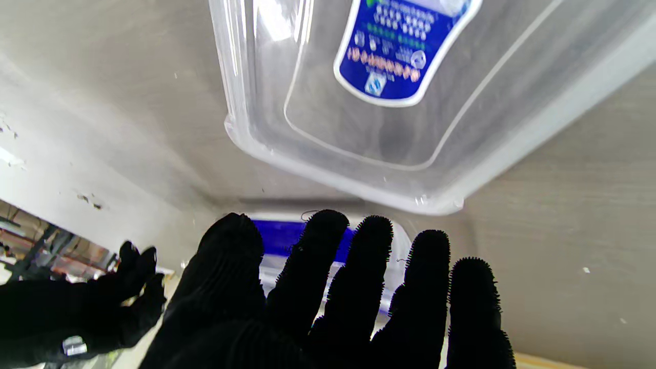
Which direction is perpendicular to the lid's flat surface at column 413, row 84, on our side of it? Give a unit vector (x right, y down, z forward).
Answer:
[-0.27, 0.81, -0.51]
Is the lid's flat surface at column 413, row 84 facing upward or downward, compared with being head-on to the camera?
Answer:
Down.
